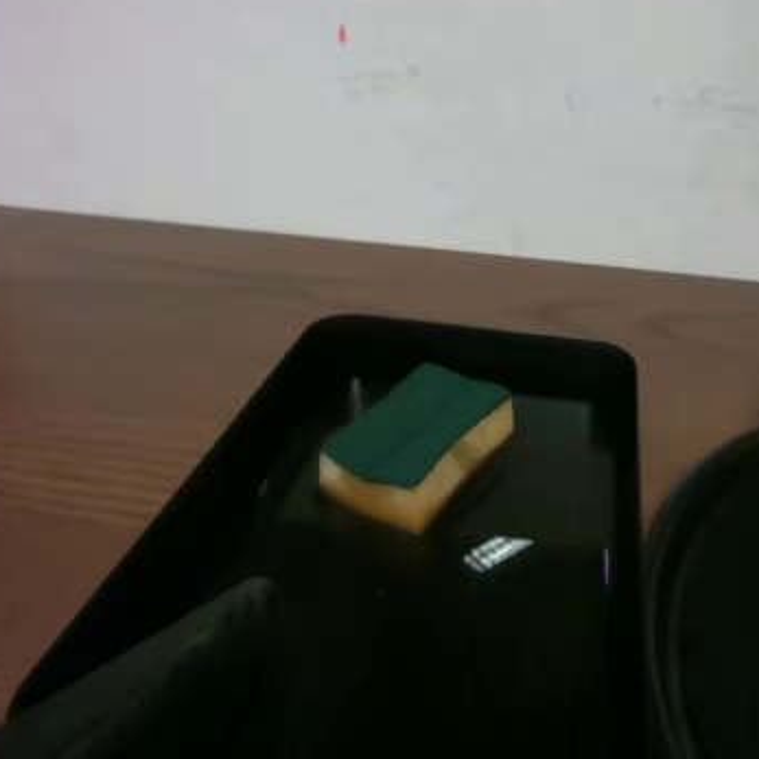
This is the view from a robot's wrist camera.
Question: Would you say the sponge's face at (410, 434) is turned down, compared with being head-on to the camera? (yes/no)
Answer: No

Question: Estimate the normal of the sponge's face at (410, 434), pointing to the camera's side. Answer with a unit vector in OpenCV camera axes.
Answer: (-0.07, -0.82, -0.56)

